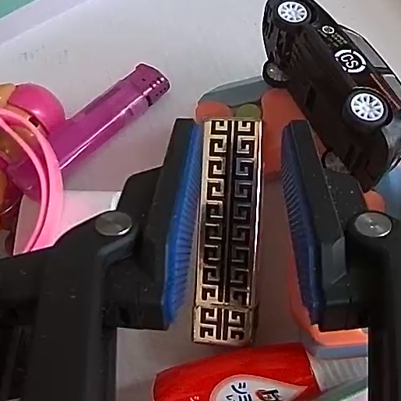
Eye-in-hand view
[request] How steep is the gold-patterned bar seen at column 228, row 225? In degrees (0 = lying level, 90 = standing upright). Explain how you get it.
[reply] Ends: lower column 218, row 345; upper column 237, row 103
Axis, upper to lower (right, down, forward): (-0.08, 0.99, 0.08)
Up: (-0.28, -0.30, -0.91)
Result: 20 deg.
